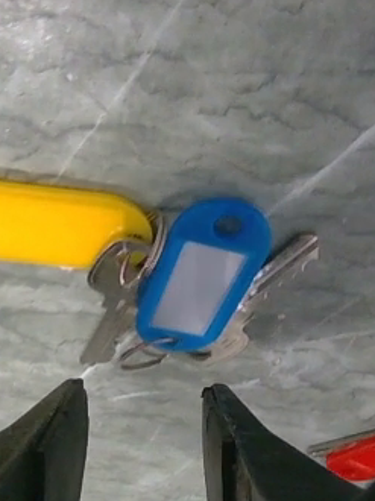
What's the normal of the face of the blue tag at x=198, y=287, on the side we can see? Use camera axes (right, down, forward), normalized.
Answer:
x=0.01, y=0.66, z=-0.75
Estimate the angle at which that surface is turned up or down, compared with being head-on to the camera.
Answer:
Down by 45°.
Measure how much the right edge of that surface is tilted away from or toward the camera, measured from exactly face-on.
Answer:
Away by 1°.
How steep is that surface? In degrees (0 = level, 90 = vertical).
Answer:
5°.
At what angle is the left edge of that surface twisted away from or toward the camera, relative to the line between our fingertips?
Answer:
Away by 1°.
